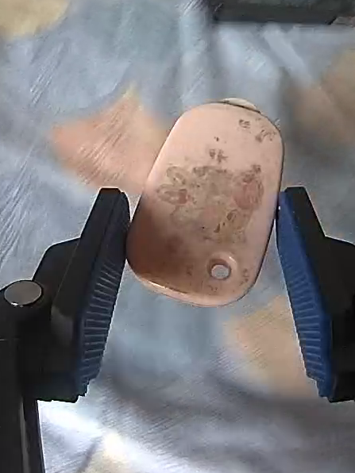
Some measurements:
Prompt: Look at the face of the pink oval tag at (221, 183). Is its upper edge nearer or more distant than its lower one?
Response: more distant

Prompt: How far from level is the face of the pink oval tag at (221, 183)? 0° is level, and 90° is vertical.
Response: 14 deg

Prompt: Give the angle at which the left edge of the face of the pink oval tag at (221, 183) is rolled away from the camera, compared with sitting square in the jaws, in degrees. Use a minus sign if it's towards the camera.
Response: 1

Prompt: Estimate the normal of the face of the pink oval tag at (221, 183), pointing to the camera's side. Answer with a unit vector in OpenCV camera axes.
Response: [-0.04, -0.47, -0.88]

